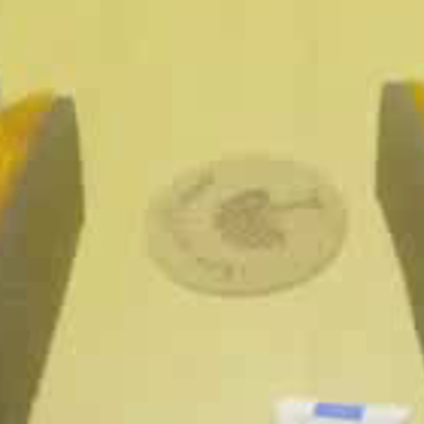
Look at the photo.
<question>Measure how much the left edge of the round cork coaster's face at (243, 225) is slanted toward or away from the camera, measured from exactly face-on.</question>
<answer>Away from the camera by 8°.</answer>
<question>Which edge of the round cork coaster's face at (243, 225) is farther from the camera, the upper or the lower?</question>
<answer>The upper edge.</answer>
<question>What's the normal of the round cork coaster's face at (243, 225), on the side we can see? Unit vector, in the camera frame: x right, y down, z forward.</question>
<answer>(-0.14, -0.55, -0.82)</answer>
